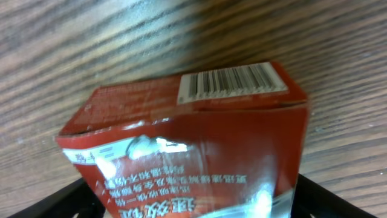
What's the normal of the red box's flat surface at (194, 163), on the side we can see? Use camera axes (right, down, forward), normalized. x=-0.02, y=0.39, z=-0.92
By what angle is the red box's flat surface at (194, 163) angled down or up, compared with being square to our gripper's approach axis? 2° up.
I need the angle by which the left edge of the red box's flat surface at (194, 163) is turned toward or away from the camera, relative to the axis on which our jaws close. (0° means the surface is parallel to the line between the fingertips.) 1° away from the camera.
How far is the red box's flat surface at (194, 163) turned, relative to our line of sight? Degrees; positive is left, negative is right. 1
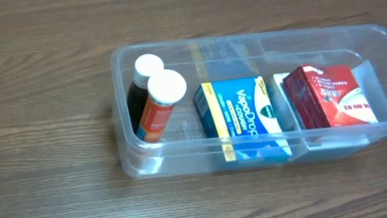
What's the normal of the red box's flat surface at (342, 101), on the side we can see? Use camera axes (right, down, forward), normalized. x=0.51, y=-0.56, z=-0.66
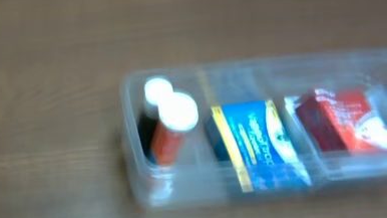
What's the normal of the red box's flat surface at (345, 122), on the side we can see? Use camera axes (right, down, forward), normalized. x=0.47, y=-0.64, z=-0.61
